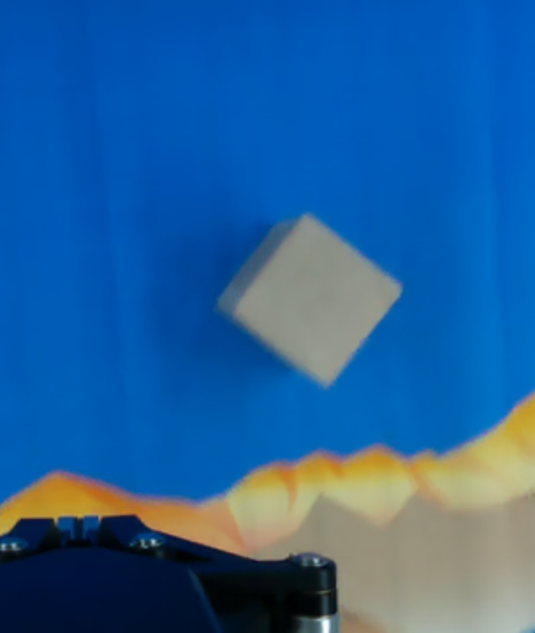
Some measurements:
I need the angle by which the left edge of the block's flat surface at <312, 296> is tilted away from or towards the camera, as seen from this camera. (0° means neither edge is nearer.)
14° towards
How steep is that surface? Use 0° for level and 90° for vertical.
1°
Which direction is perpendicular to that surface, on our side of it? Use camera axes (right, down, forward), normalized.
[0.18, 0.05, -0.98]
